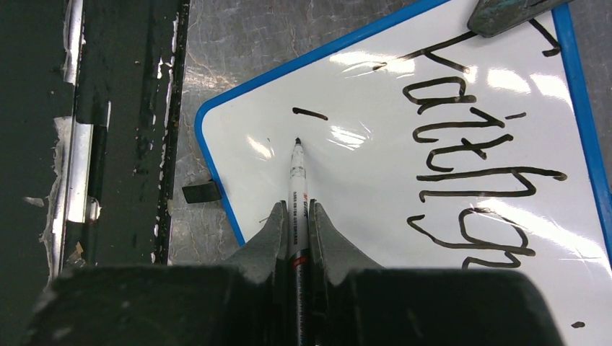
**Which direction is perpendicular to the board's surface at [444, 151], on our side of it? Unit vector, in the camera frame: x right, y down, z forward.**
x=-0.35, y=0.25, z=-0.90

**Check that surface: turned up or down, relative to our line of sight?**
down

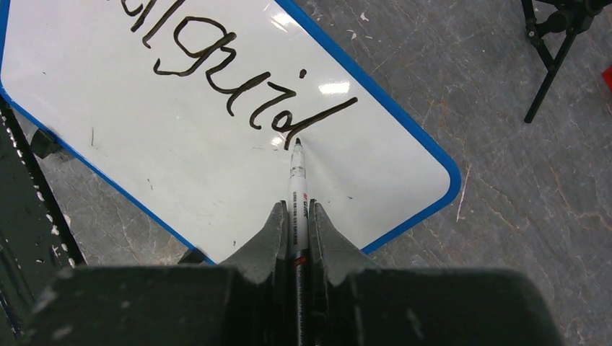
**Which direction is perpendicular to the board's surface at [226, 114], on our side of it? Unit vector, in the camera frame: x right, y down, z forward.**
x=-0.27, y=0.47, z=-0.84

